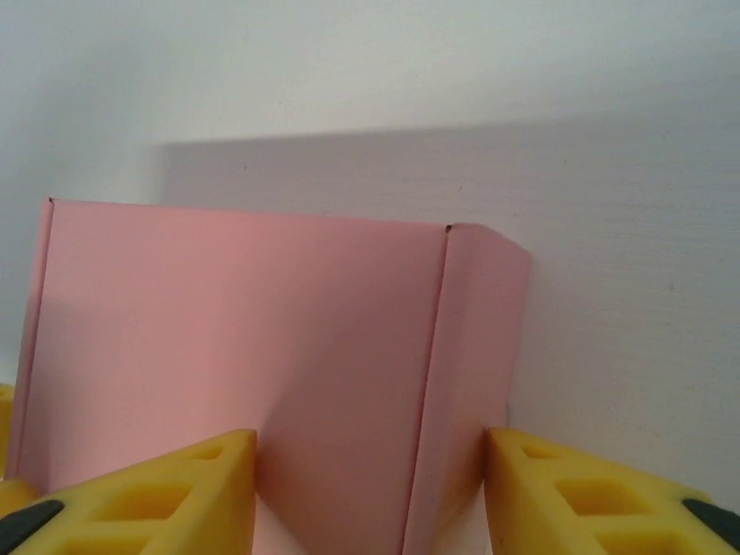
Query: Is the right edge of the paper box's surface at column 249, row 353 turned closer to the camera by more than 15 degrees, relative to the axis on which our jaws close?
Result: Yes
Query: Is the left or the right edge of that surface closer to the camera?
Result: Right
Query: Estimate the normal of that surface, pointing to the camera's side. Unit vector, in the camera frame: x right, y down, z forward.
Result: x=-0.50, y=-0.06, z=-0.86
